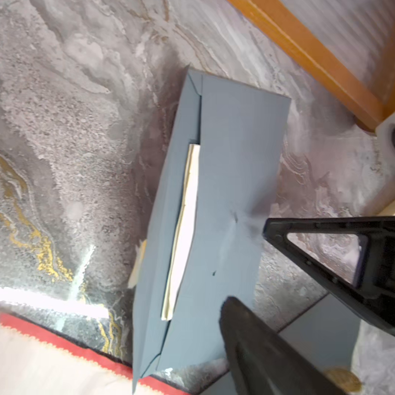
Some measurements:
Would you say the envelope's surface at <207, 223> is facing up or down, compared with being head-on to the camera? Down.
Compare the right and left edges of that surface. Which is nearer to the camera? The left edge.
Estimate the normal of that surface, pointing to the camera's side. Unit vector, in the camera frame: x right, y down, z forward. x=0.64, y=0.23, z=-0.73
